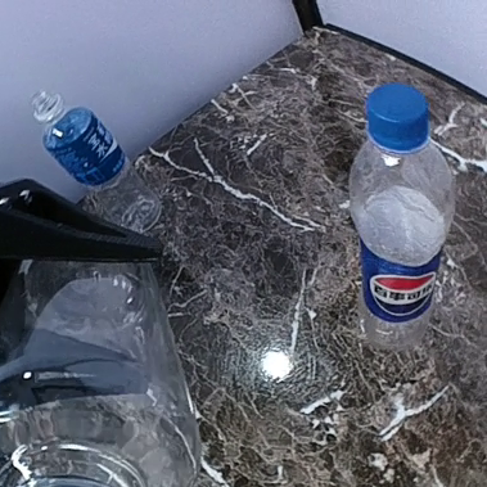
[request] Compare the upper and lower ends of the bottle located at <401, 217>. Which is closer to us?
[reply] upper
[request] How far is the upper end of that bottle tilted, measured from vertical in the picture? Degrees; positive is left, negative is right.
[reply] 0
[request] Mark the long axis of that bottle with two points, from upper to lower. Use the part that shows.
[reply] <393, 84> and <392, 349>
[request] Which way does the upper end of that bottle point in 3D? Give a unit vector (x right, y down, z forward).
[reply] [-0.24, -0.66, -0.71]
